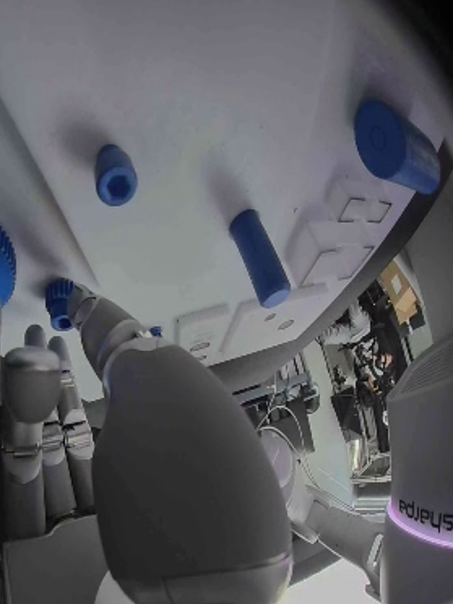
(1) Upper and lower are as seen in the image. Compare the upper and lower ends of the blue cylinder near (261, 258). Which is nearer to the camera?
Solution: Lower.
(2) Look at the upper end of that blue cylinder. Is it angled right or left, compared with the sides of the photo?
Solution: Left.
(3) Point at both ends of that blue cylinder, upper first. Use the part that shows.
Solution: (239, 214) and (279, 304)
